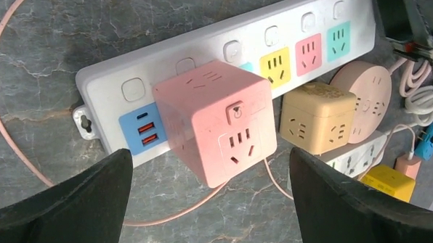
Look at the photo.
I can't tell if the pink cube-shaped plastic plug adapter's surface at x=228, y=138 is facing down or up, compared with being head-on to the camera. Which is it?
Down.
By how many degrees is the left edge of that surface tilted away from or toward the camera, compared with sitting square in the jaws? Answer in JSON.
{"direction": "toward", "degrees": 32}
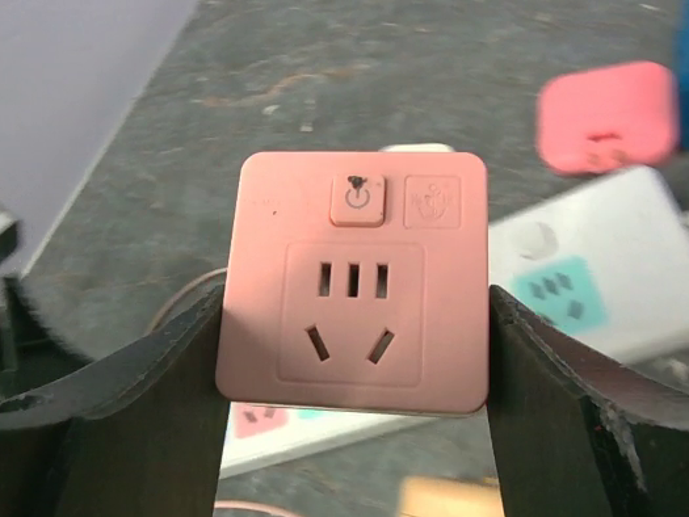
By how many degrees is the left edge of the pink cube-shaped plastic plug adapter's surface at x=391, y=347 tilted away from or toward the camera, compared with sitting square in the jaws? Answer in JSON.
{"direction": "away", "degrees": 7}
